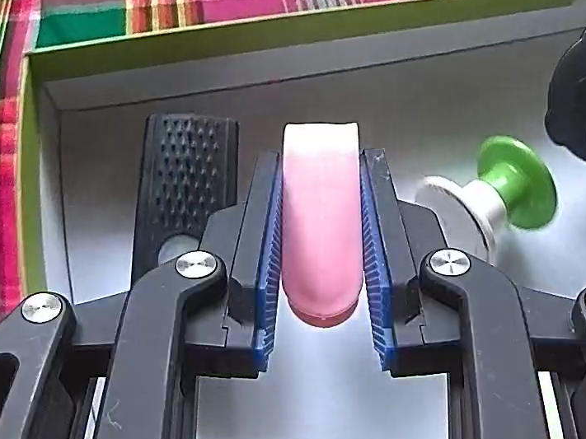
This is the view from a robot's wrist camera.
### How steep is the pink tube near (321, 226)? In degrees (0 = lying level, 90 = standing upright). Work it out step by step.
Ends: lower (322, 327); upper (320, 123)
Axis, upper to lower (right, down, forward): (-0.01, 0.98, -0.22)
Up: (0.10, -0.29, -0.95)
Result: 4°

